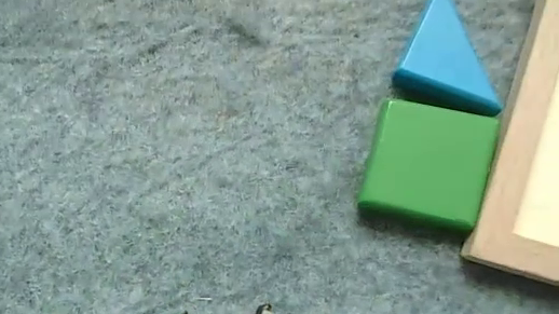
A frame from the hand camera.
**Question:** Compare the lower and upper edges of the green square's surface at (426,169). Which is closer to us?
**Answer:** Lower

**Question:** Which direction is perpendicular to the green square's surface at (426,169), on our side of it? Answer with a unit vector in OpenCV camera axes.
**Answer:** (-0.01, -0.27, -0.96)

